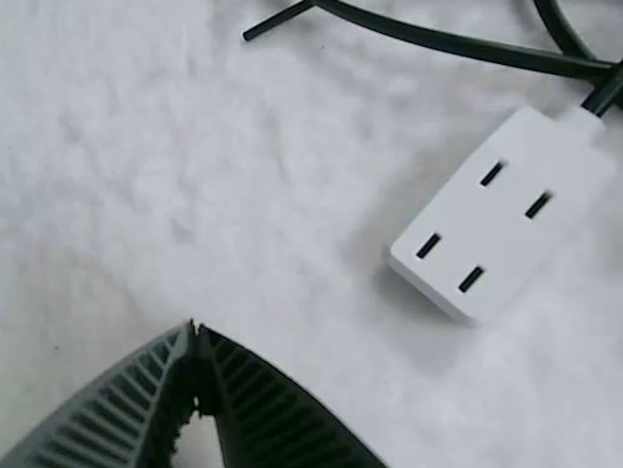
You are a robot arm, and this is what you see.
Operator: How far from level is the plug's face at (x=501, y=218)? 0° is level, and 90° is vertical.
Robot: 3°.
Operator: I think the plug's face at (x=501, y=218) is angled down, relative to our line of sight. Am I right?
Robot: Nope.
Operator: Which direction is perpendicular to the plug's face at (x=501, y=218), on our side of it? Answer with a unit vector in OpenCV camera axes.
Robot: (-0.11, -0.14, -0.98)
